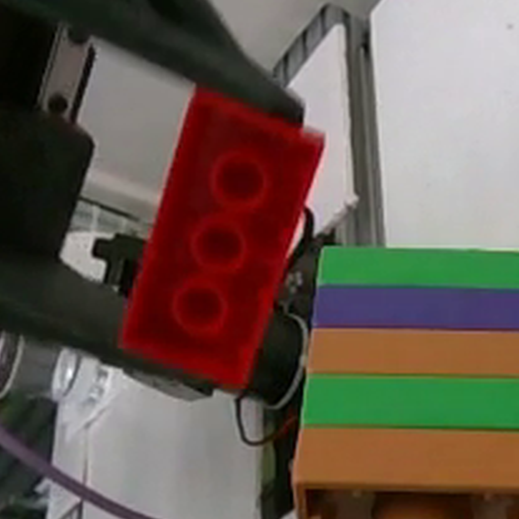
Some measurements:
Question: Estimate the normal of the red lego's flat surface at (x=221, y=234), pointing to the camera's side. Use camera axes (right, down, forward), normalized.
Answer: x=-0.08, y=0.18, z=-0.98

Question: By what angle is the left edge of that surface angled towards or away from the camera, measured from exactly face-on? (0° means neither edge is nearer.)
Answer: 6° away

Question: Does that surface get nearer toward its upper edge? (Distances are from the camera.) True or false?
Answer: true

